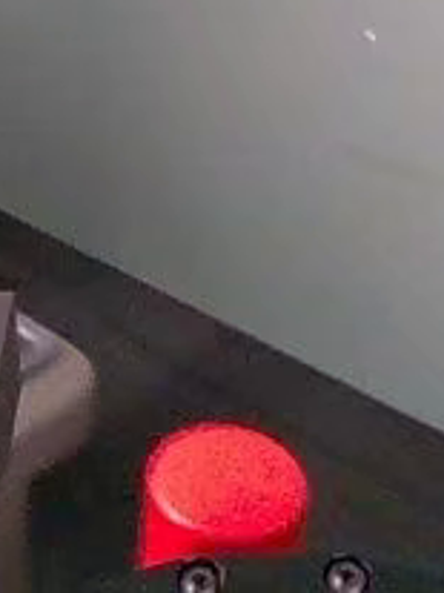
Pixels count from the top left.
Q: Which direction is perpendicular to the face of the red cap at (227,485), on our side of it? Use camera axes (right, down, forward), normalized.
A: (0.06, -0.80, -0.60)
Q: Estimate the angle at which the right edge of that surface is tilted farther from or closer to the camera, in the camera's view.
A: farther by 5°
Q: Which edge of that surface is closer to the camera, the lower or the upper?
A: lower
